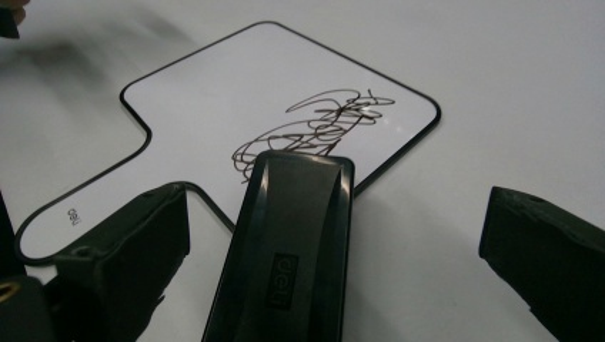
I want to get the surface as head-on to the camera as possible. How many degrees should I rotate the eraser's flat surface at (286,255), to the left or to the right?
turn it to the right by 8°
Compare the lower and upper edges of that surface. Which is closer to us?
the lower edge
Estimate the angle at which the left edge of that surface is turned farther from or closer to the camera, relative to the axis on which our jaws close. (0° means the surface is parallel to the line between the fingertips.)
farther from the camera by 5°
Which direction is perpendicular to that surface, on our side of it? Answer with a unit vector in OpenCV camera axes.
x=-0.08, y=-0.58, z=-0.81
